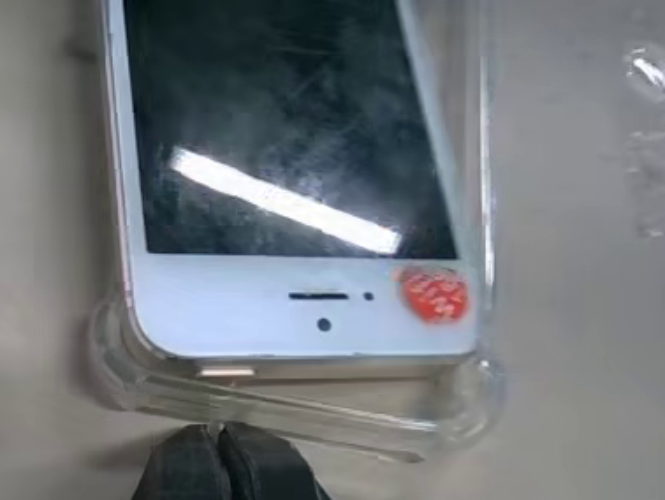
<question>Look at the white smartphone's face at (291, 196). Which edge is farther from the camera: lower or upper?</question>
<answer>The upper edge.</answer>
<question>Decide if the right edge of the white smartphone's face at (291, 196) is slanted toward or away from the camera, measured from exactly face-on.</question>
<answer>Away from the camera.</answer>
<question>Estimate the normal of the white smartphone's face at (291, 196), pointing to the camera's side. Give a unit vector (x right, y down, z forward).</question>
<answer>x=0.43, y=-0.50, z=-0.75</answer>
